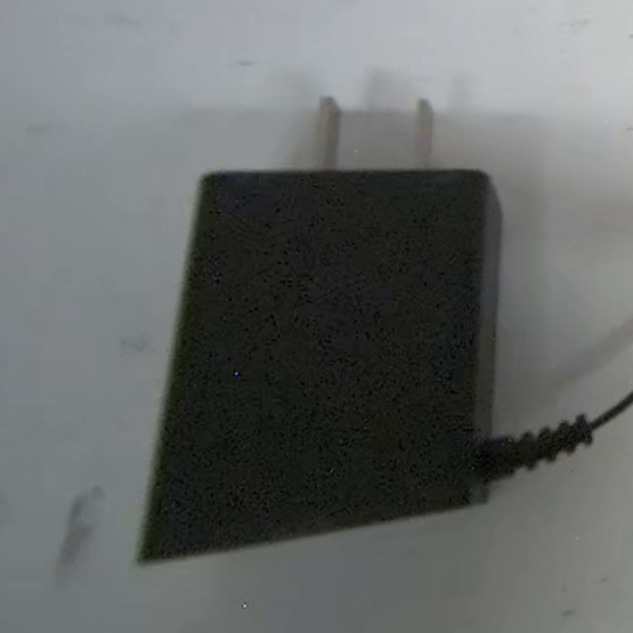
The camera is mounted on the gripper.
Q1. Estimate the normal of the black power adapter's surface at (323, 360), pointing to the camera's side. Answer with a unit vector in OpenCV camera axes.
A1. x=-0.24, y=-0.17, z=-0.96

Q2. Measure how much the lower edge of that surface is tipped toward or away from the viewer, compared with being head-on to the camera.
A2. 8 degrees toward

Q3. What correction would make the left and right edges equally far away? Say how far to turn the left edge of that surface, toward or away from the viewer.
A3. Turn it 14 degrees toward the viewer

